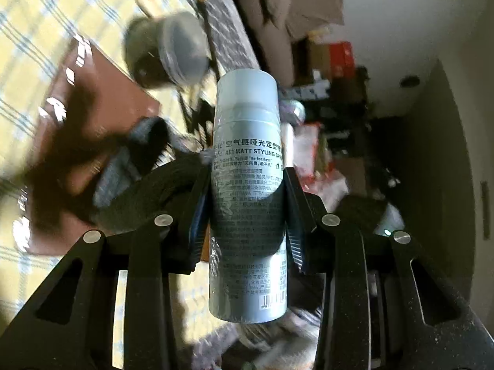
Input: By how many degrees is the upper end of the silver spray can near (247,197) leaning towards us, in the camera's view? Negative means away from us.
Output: -13
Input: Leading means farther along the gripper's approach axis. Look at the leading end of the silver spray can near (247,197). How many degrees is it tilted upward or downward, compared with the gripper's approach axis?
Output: 45 degrees up.
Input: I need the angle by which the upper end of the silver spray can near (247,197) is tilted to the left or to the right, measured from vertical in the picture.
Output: 2 degrees left.
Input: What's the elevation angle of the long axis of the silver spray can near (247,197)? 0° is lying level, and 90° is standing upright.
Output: 6 degrees.
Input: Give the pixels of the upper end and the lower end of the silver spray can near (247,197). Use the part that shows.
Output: (243,69) and (252,323)
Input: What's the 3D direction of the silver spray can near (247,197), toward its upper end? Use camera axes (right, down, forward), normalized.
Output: [-0.03, -0.97, 0.22]
